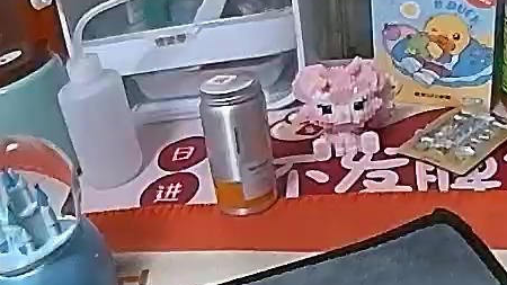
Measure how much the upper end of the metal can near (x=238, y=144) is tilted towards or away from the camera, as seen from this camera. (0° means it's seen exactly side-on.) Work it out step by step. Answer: Ends: upper (x=228, y=73); lower (x=249, y=214)
Axis, lower to upper (right, down, forward): (-0.14, -0.92, -0.36)
Result: 21° towards
